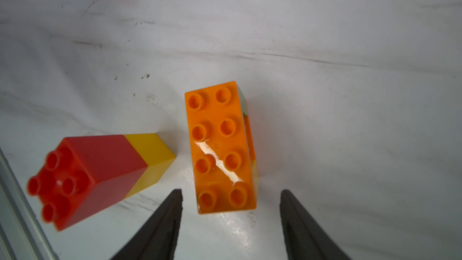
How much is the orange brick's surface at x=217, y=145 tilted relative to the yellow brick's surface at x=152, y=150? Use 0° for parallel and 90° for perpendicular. 88 degrees
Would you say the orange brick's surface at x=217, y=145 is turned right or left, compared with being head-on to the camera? left
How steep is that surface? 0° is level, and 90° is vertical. 1 degree
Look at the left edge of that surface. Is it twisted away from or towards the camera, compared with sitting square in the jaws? away
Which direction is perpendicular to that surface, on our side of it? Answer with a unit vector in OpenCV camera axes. (-0.19, -0.02, -0.98)
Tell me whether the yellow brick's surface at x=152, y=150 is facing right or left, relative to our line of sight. right
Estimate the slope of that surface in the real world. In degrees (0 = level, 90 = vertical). 88 degrees
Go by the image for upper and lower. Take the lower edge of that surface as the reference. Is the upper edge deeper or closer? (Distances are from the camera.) deeper
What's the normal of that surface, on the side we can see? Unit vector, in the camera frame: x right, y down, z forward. (0.66, -0.73, -0.16)
